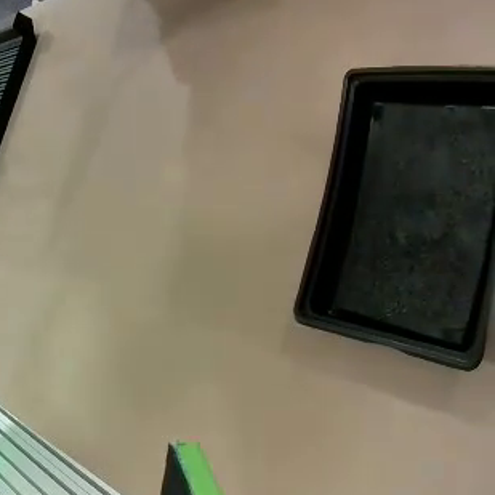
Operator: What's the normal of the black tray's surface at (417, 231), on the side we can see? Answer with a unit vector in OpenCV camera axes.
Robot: (-0.55, -0.32, -0.77)
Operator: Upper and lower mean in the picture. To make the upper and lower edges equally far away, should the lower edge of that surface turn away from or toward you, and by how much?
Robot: Turn it 21° away from me.
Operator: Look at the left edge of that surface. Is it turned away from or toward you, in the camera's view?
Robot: Away from me.
